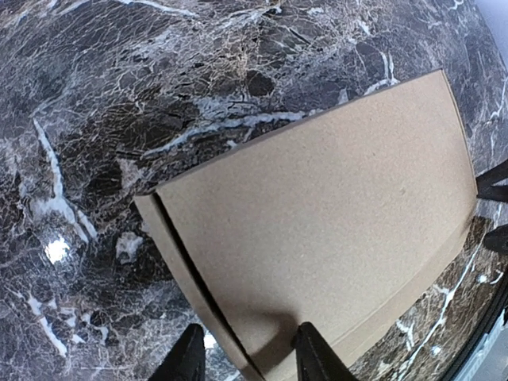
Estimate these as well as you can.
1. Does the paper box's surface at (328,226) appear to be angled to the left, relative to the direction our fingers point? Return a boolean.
False
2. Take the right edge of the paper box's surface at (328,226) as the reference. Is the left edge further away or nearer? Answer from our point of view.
Nearer
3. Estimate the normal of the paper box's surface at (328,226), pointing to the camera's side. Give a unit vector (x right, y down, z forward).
x=0.35, y=0.01, z=-0.94
